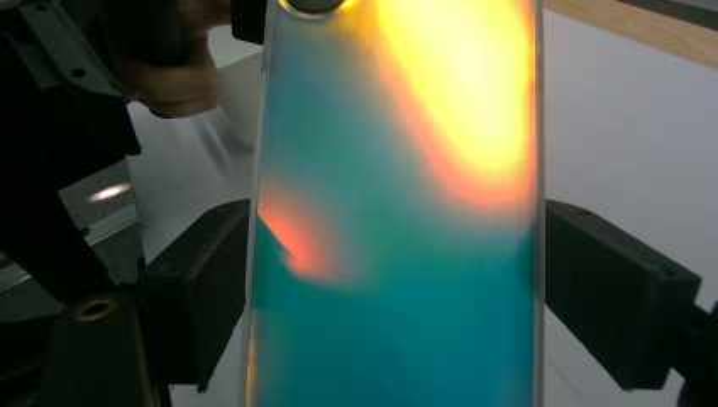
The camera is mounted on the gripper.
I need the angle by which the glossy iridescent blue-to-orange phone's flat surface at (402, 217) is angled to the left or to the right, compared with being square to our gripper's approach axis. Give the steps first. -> Normal (right, down, forward): x=0.01, y=-0.08, z=-1.00
Fingers: x=-0.01, y=-0.31, z=0.95
Result: 0 degrees
